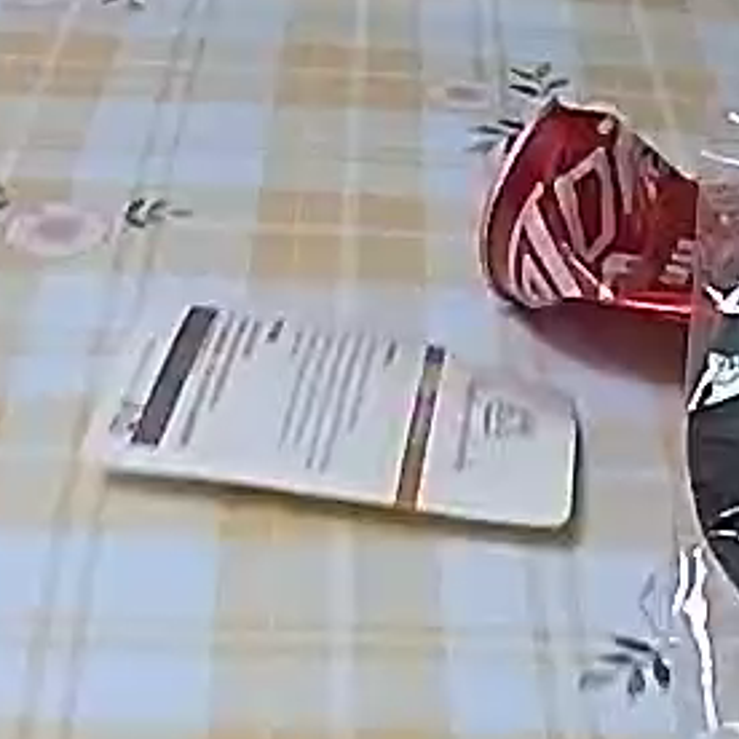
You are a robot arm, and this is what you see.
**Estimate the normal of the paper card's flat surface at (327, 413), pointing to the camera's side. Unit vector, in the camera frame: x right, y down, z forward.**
(0.08, -0.81, -0.59)

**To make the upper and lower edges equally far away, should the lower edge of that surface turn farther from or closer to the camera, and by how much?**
turn it farther from the camera by 52 degrees

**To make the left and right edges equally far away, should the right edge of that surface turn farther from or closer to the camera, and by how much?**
turn it closer to the camera by 5 degrees

